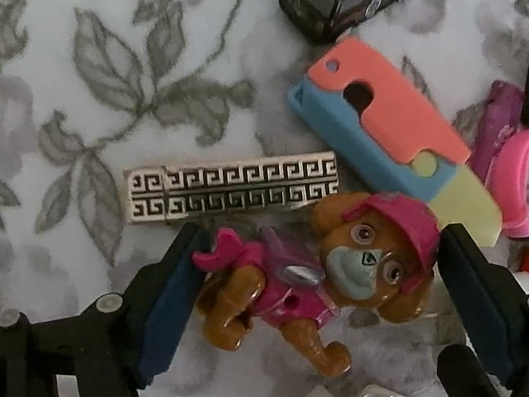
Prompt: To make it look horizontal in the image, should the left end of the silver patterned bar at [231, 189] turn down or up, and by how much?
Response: turn it 7° up

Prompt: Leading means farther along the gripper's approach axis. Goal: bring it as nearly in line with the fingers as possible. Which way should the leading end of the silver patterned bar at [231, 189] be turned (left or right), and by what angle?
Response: turn it 75° left

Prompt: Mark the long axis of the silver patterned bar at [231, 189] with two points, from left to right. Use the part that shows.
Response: [124, 201] and [339, 173]

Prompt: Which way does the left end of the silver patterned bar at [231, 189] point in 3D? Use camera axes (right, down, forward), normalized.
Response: [-0.99, 0.15, -0.07]

